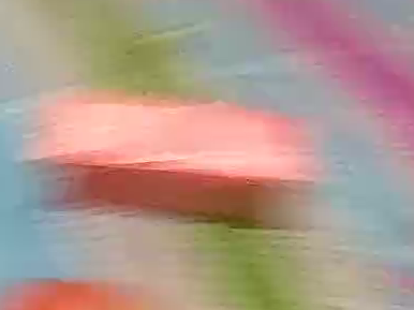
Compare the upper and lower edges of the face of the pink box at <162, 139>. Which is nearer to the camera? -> Lower.
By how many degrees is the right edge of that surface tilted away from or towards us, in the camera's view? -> 5 deg away.
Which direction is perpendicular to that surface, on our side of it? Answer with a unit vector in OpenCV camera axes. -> [0.11, -0.73, -0.67]
